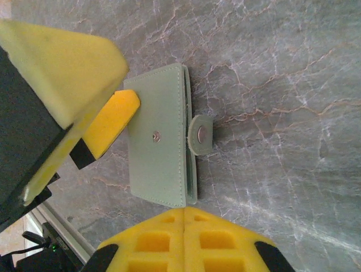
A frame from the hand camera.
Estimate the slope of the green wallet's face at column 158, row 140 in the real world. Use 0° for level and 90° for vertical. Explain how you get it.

Normal (right, down, forward): (-0.69, 0.03, -0.72)
Up: (-0.69, 0.10, -0.72)
Result: 4°

